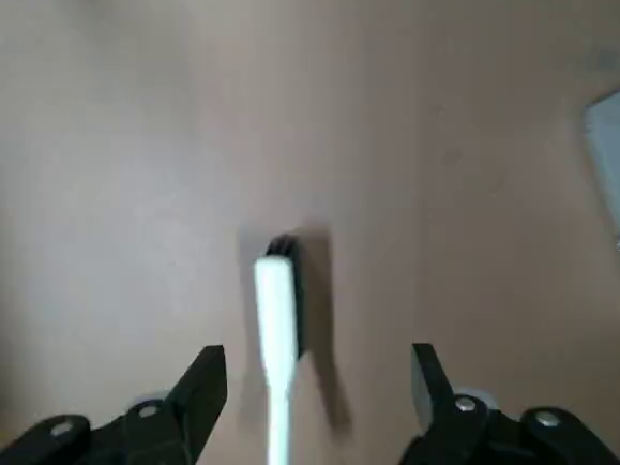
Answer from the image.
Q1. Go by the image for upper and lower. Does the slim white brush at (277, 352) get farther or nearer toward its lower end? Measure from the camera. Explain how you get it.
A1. Ends: lower (283, 464); upper (273, 255)
Axis, upper to lower (right, down, forward): x=0.01, y=0.91, z=0.42
Result: Farther

